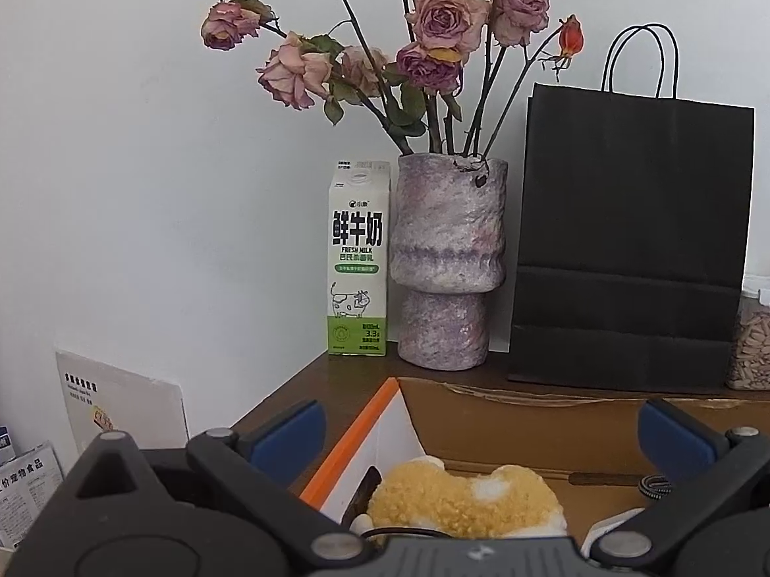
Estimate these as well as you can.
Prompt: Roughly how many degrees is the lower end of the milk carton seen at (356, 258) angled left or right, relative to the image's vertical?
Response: 0°.

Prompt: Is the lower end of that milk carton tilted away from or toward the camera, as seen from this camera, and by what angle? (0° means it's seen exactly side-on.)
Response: 7° away from the camera.

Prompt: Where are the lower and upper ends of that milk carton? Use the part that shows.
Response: (358, 355) and (357, 160)

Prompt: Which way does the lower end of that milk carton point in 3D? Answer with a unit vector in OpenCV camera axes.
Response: (0.01, 0.98, 0.18)

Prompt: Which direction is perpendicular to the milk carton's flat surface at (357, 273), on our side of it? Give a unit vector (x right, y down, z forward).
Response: (-0.07, 0.19, -0.98)

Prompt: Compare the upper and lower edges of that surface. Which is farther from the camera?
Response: The lower edge.

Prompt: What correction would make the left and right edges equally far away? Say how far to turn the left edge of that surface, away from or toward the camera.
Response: Turn it 7° toward the camera.

